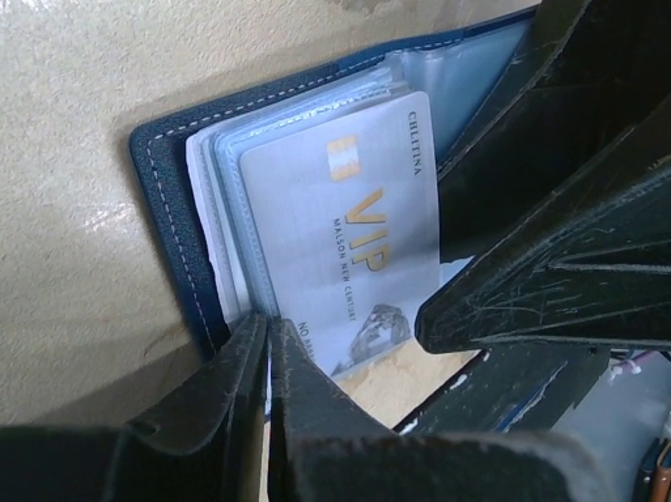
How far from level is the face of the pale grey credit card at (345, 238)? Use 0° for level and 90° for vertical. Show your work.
Normal (right, down, forward): [0.47, 0.43, -0.77]
Up: [0.70, 0.24, -0.67]
Result: 18 degrees
